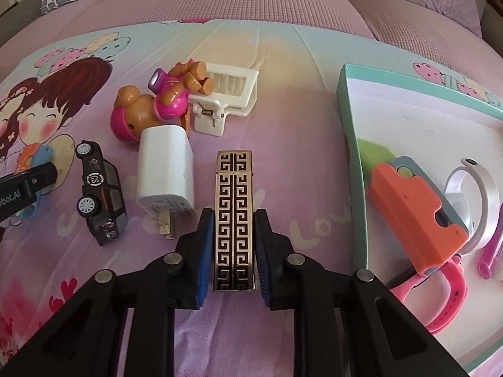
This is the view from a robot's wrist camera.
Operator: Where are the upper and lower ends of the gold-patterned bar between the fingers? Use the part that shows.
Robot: (234, 150) and (232, 291)
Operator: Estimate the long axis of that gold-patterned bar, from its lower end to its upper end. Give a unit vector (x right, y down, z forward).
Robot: [-0.02, -0.90, 0.43]
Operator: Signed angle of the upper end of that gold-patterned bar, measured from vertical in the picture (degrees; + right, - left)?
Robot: 1
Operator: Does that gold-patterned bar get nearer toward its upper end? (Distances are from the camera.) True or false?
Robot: False
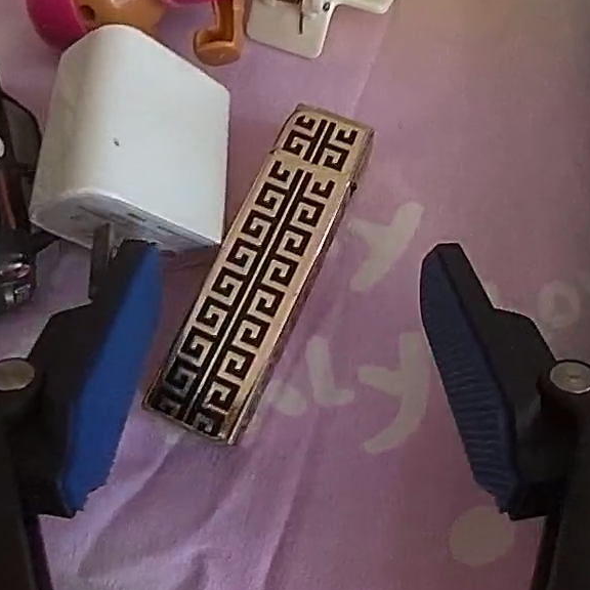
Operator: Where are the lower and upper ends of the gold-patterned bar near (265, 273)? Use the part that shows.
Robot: (189, 429) and (338, 113)
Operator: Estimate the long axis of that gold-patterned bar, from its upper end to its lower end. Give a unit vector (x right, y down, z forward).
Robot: [-0.39, 0.89, -0.23]
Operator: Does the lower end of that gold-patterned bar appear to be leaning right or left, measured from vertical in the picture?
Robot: Left
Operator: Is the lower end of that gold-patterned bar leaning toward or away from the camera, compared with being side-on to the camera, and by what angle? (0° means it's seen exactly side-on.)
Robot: 15 deg toward
